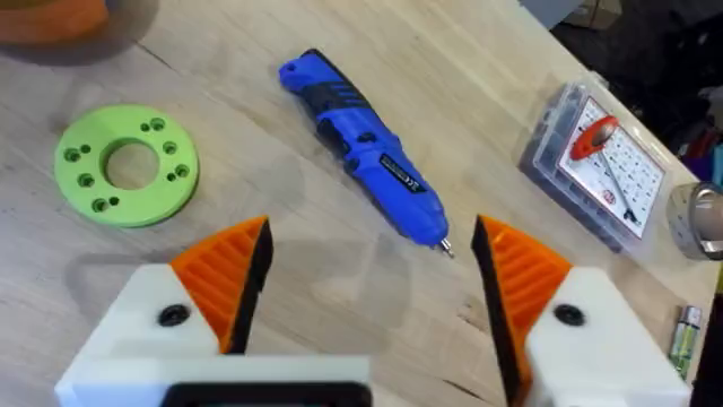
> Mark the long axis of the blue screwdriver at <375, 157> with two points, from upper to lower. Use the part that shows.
<297, 53> and <451, 257>
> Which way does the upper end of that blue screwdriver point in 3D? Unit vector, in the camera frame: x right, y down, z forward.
(-0.61, -0.79, -0.10)
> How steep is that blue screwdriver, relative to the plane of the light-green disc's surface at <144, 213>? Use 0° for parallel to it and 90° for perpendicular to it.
3 deg
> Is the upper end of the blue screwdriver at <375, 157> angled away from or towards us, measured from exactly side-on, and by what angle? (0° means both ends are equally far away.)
Towards us by 2 deg
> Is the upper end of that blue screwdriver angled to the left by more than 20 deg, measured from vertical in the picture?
Yes
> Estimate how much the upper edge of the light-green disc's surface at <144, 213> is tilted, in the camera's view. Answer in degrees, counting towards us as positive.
-5
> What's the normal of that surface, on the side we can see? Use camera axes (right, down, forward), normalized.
(0.38, -0.11, -0.92)
